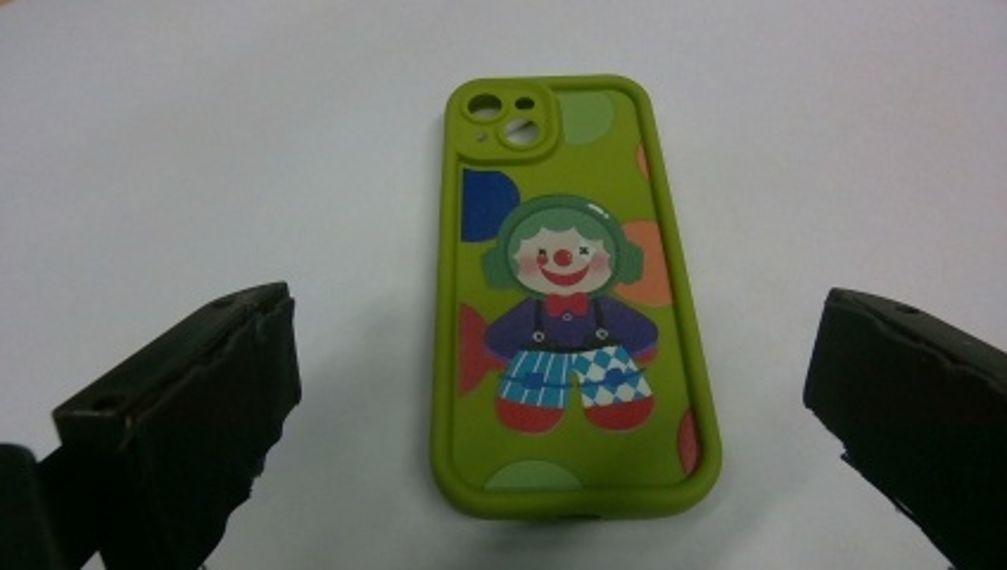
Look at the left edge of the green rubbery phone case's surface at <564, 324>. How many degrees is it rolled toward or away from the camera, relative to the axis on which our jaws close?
Away by 1°
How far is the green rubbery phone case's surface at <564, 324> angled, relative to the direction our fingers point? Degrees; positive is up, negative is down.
44
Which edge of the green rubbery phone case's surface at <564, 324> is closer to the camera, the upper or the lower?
Lower
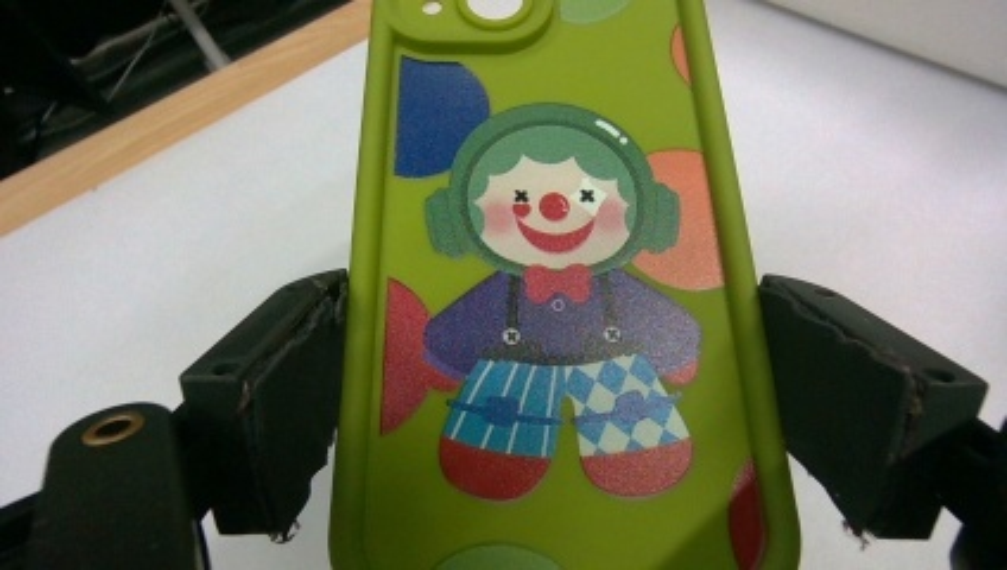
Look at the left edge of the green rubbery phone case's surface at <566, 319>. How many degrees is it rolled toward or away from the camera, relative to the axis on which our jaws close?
Toward by 1°
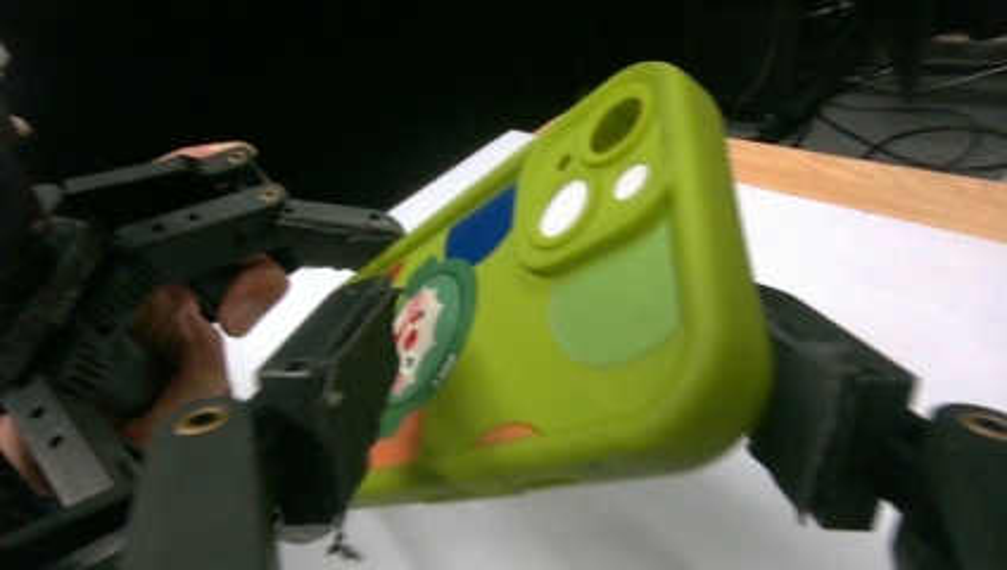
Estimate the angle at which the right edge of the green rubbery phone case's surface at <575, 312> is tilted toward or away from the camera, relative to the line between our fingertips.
Toward by 49°
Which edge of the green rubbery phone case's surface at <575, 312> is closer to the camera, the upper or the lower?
Lower
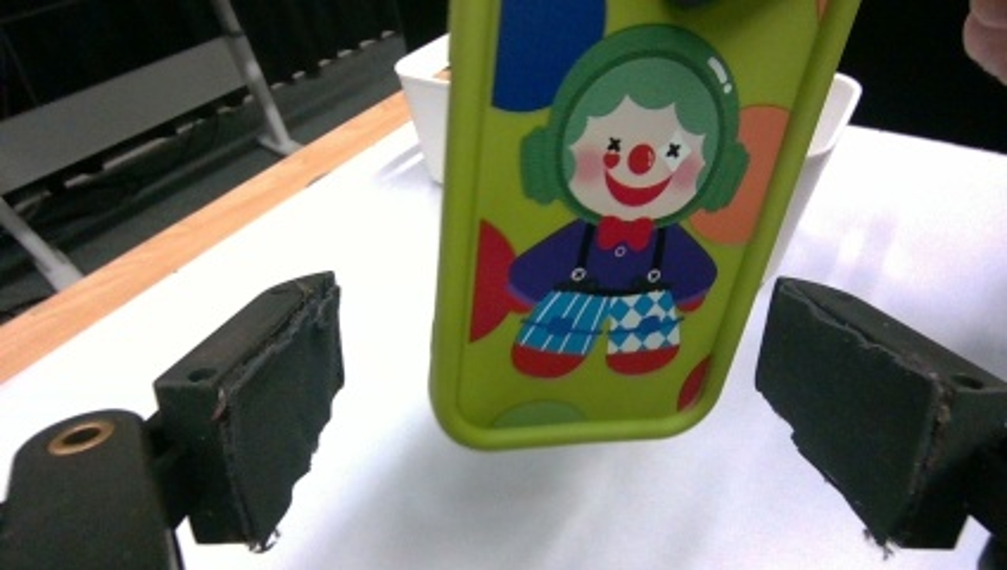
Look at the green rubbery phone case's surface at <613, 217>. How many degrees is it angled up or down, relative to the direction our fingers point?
Down by 8°
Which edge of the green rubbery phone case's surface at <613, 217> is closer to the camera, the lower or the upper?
Upper
